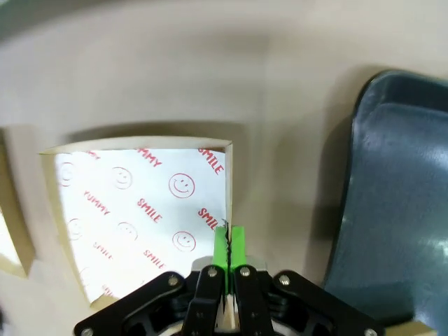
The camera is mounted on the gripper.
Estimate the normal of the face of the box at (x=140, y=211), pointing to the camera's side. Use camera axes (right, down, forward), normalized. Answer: x=-0.11, y=0.27, z=-0.96
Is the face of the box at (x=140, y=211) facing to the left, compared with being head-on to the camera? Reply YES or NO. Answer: YES
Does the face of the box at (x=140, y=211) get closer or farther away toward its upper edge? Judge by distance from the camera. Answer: closer
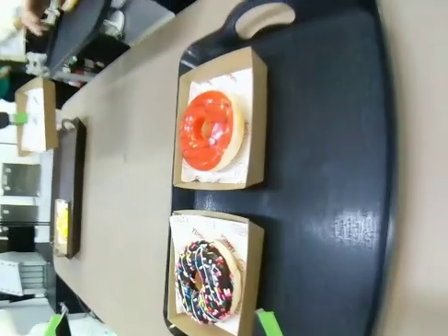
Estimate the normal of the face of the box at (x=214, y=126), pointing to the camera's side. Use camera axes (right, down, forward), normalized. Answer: x=-0.65, y=-0.11, z=-0.76
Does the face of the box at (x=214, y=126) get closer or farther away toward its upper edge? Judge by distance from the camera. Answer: farther away
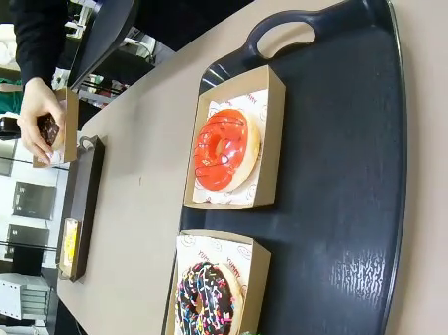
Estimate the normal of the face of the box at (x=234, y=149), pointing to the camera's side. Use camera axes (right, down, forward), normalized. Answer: x=-0.71, y=-0.23, z=-0.67
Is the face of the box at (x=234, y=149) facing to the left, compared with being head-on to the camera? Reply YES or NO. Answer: YES
